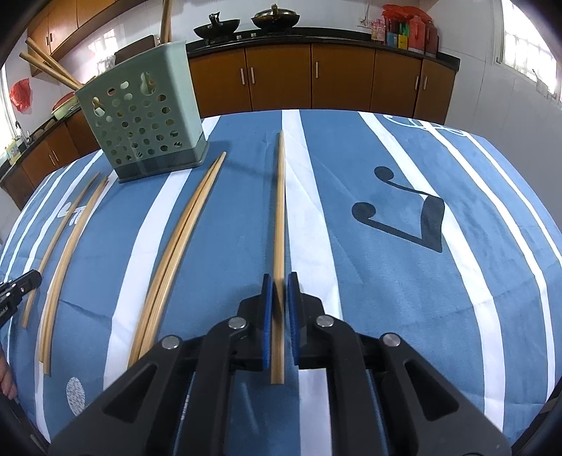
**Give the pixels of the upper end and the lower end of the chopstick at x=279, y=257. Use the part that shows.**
x=281, y=130 and x=277, y=384

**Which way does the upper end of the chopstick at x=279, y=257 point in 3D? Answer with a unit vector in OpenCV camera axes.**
(0.01, -0.76, 0.65)

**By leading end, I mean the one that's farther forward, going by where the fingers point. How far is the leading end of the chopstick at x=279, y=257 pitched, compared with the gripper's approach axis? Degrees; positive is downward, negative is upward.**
-35

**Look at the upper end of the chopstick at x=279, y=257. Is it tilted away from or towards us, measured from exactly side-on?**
Away

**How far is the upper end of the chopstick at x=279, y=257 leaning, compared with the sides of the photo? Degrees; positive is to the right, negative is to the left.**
1

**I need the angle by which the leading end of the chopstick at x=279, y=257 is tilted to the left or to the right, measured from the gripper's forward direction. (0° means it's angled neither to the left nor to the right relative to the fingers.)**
1° right

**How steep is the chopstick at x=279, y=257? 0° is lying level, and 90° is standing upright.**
0°

